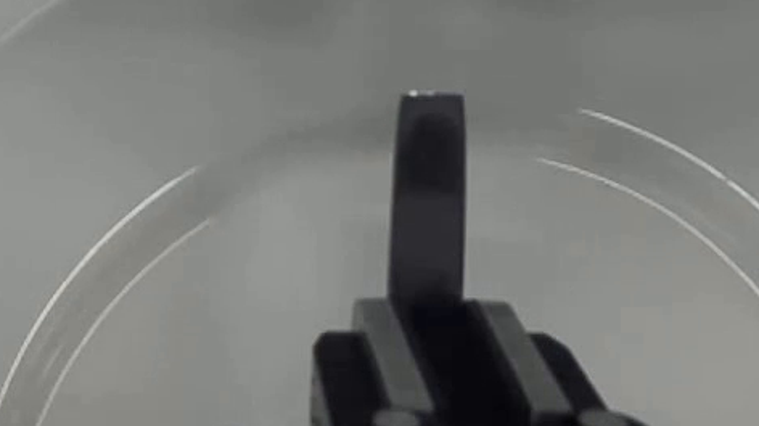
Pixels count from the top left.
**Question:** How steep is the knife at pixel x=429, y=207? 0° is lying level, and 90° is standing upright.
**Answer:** 8°

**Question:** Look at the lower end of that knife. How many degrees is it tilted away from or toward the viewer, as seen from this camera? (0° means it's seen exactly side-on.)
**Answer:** 2° toward the viewer

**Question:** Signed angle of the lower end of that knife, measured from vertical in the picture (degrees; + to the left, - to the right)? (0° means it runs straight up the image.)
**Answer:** 2

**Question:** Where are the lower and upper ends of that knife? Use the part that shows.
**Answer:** x=425, y=321 and x=433, y=93

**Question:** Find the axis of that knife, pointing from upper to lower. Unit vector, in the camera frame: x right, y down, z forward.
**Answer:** x=-0.03, y=1.00, z=-0.03

